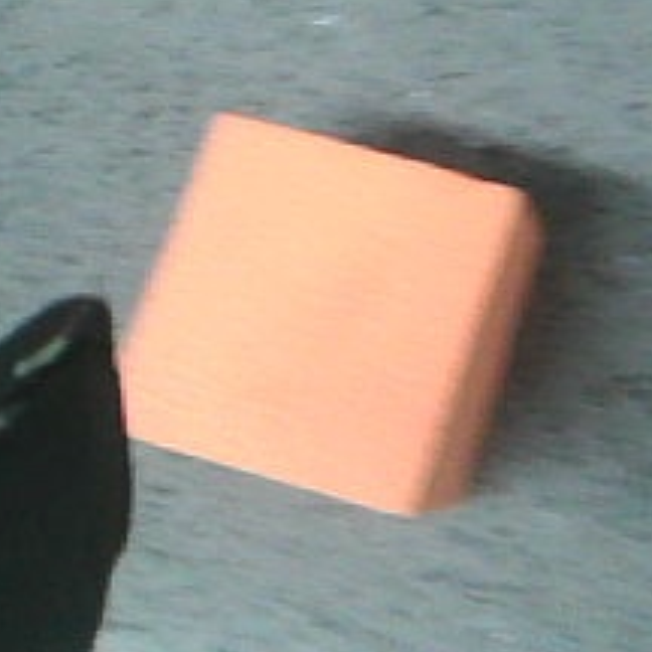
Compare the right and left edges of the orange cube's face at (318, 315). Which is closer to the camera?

The right edge.

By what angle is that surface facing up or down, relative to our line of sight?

5° up.

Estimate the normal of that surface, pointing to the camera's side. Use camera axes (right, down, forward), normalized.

(-0.19, -0.09, -0.98)

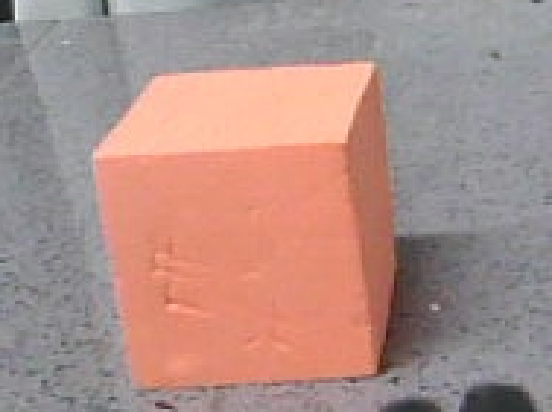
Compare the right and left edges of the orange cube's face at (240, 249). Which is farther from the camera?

The left edge.

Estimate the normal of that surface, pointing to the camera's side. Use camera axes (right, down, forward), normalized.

(-0.15, 0.41, -0.90)

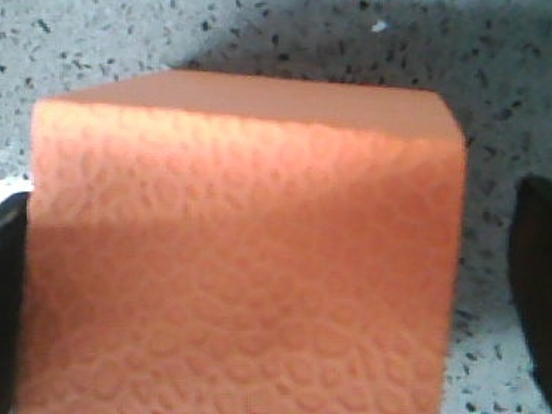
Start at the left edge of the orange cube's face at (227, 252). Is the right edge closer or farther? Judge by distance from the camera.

Closer.

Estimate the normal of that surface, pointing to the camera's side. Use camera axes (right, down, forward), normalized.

(-0.14, 0.22, -0.96)

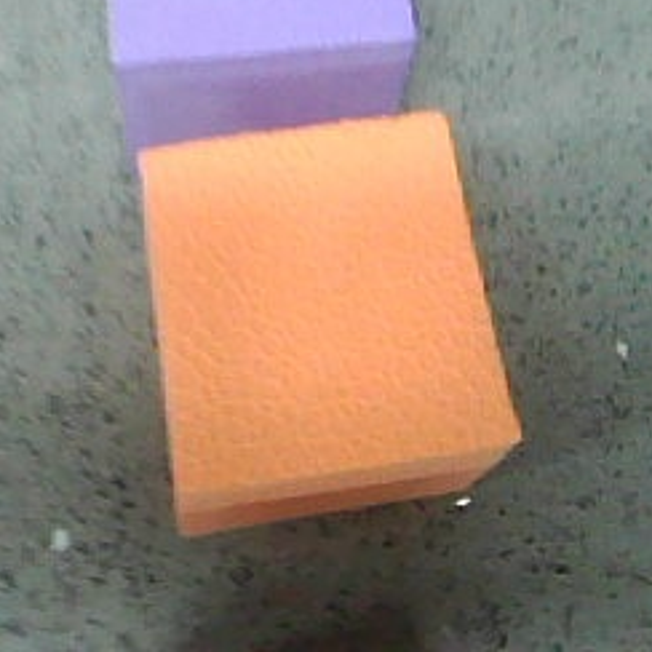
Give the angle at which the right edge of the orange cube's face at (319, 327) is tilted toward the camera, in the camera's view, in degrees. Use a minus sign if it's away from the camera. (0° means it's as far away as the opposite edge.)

-4

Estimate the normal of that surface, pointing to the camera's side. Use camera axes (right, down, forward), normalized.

(0.07, -0.23, -0.97)

